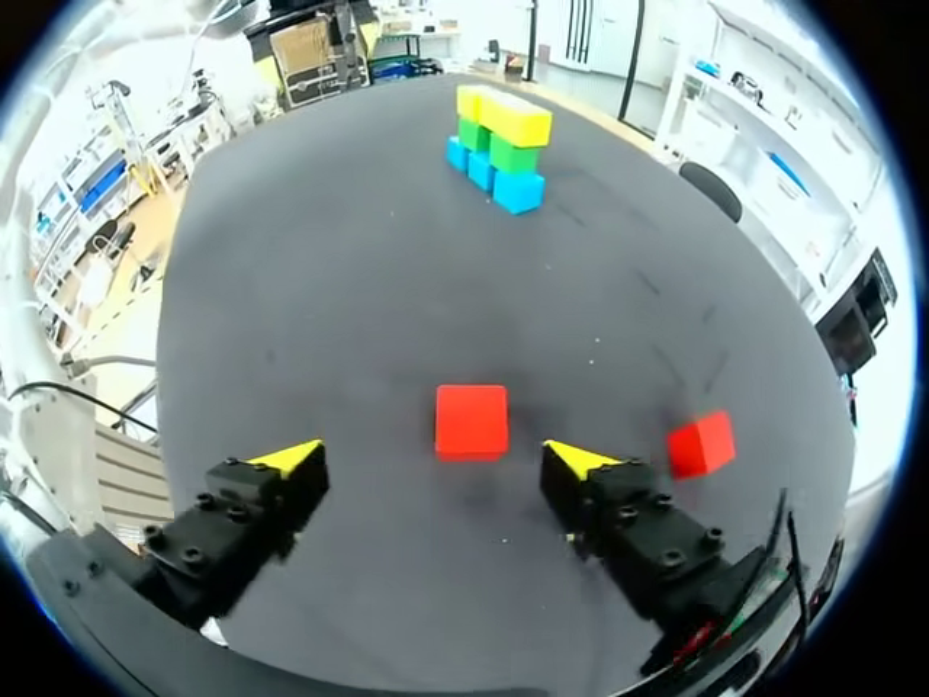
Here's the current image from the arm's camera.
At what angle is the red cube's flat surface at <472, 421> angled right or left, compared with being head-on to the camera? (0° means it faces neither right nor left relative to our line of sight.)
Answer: 4 deg right
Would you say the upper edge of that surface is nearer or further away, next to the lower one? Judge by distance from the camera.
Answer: Further away
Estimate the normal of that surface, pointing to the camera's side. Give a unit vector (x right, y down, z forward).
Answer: [0.04, -0.47, -0.88]
